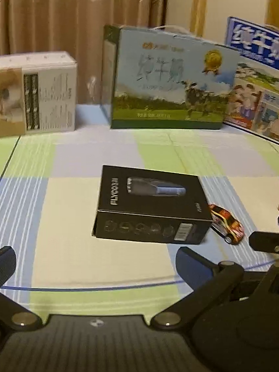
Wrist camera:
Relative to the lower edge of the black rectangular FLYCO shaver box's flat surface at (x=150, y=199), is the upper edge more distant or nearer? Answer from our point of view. more distant
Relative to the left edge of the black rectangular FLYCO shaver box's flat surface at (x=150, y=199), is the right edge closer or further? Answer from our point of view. further
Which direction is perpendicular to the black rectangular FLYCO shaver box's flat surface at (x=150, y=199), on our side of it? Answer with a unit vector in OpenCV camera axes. (0.17, -0.74, -0.64)
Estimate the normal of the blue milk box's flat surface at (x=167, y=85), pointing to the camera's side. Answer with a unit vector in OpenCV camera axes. (0.31, 0.63, -0.71)
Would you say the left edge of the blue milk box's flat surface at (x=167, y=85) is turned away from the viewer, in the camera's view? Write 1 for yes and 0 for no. 0
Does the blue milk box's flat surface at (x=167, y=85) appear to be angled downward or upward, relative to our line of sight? down
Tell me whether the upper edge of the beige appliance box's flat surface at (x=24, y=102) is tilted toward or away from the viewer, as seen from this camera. toward
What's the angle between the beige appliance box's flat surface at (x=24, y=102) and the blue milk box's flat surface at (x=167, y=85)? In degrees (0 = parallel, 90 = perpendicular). 5°
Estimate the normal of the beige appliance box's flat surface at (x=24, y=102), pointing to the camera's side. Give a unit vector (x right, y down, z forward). (0.39, 0.63, -0.68)
